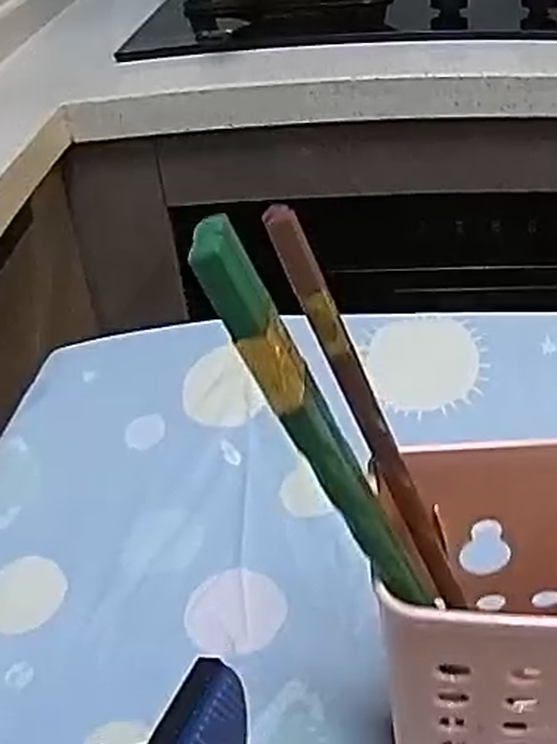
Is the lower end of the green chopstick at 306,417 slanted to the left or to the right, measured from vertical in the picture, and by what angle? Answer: Right by 30°.
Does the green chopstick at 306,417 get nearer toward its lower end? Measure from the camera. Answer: No.
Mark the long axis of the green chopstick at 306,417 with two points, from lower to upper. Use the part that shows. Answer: 421,608 and 196,223
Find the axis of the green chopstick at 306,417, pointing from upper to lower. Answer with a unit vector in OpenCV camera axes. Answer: x=0.42, y=0.72, z=0.54
